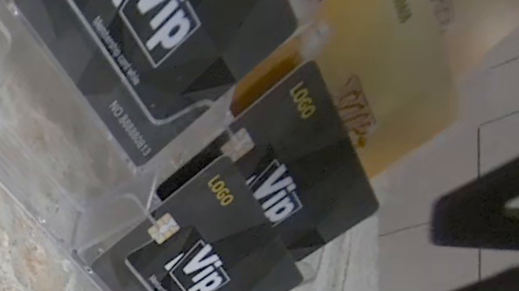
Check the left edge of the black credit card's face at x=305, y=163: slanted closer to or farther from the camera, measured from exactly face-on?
closer
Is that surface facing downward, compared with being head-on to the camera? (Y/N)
Y
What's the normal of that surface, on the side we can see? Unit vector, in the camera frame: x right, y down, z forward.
x=0.68, y=0.19, z=-0.70
